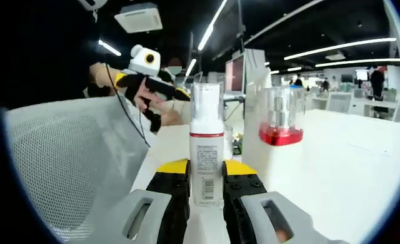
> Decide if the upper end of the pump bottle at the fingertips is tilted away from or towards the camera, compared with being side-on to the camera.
Towards the camera
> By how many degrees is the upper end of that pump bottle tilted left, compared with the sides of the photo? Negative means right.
0
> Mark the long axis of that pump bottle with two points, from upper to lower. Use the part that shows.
(207, 82) and (206, 207)
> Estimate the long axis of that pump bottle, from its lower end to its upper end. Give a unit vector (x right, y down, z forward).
[0.00, -0.99, -0.11]
